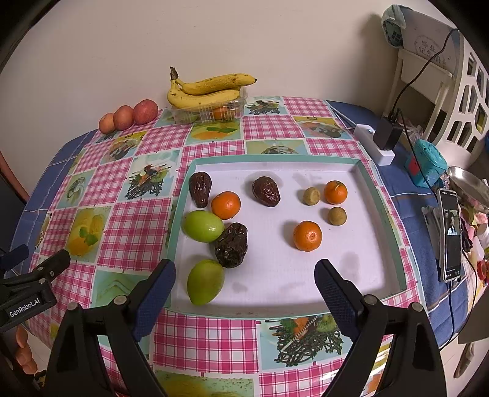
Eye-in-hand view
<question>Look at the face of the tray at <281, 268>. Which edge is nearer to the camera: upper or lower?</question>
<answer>lower</answer>
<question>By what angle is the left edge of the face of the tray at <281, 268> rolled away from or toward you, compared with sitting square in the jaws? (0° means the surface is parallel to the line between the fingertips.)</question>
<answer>away by 3 degrees</answer>
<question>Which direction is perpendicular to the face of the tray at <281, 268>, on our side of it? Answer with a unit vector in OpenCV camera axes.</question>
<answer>[-0.05, -0.60, -0.80]</answer>
